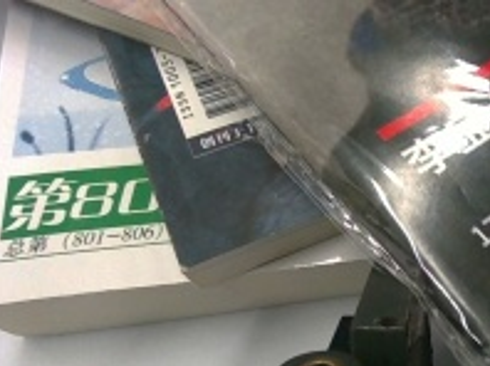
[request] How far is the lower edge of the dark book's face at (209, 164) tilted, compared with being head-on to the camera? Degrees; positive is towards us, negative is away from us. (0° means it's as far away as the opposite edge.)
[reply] 36
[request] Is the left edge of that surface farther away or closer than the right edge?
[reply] farther away
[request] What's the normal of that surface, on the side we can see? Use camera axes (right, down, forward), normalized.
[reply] x=-0.30, y=-0.53, z=-0.79
